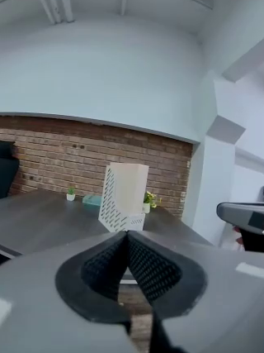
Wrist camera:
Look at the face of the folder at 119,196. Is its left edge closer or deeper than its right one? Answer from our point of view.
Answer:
Deeper.
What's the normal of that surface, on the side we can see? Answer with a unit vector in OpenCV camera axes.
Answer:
[-0.78, -0.12, -0.62]
